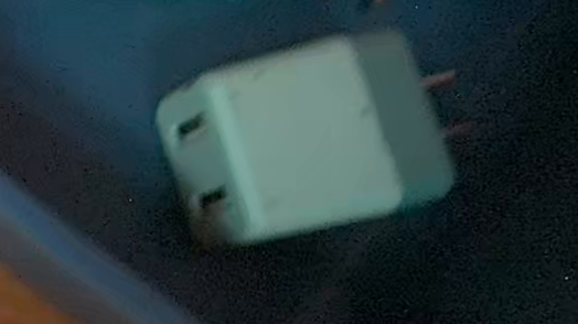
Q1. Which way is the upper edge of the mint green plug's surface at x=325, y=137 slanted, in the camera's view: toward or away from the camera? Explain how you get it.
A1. Normal (right, down, forward): [0.55, -0.23, -0.80]
Result: Away.

